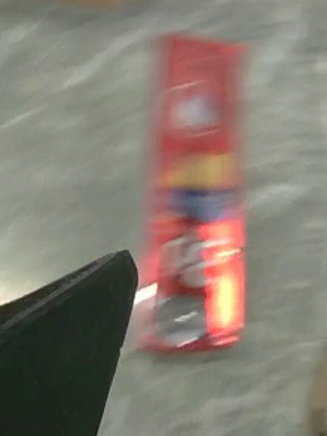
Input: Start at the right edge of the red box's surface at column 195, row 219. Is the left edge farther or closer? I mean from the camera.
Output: closer
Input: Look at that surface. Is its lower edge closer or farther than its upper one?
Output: closer
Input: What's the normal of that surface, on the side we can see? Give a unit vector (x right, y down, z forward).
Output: [0.21, -0.22, -0.95]
